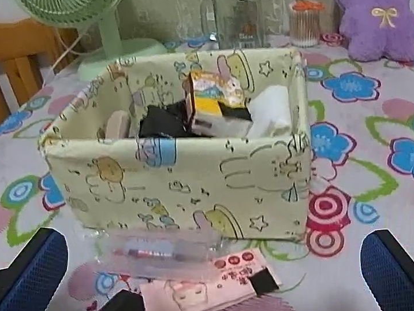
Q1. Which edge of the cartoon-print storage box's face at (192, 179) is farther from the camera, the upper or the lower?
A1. The lower edge

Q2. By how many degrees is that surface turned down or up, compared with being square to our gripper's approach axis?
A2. Down by 21 degrees

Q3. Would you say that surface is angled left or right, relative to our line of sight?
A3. Left

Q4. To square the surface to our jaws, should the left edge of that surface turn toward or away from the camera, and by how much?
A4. Turn it toward the camera by 7 degrees

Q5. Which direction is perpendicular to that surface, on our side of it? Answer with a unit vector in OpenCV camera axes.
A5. (-0.14, 0.63, -0.76)

